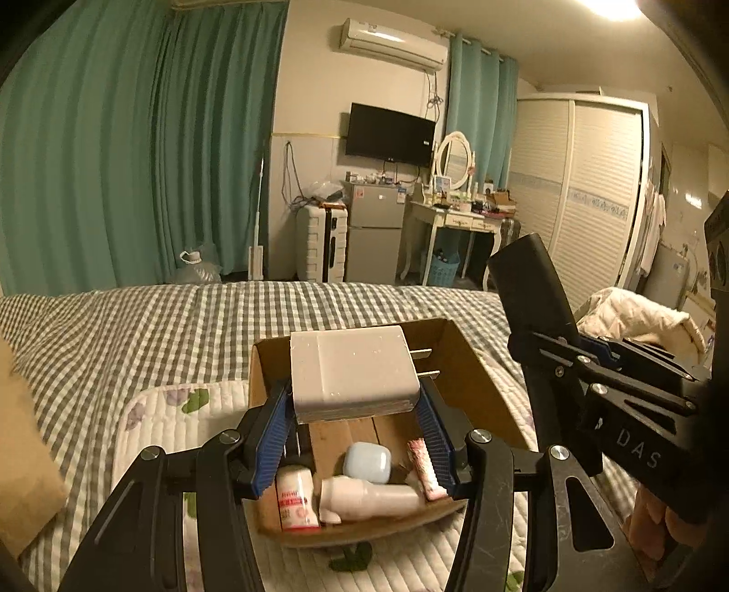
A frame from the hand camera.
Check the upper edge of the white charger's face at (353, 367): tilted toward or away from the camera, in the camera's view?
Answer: Away from the camera
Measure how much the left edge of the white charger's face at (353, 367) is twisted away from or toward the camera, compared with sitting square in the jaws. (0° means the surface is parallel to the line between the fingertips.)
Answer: 4° toward the camera
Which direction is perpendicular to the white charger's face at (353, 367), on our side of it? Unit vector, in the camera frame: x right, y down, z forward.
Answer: (0.11, -0.73, -0.68)
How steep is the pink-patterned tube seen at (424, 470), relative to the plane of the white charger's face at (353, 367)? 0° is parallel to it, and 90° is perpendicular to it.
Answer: 6°
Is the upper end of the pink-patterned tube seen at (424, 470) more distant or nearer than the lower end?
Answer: More distant
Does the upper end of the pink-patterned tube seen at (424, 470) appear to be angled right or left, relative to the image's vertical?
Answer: Left
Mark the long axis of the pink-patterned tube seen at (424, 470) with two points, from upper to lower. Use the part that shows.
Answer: (412, 439) and (436, 501)
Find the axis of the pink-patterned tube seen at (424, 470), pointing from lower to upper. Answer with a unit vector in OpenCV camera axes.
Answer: (-0.26, -0.59, 0.76)
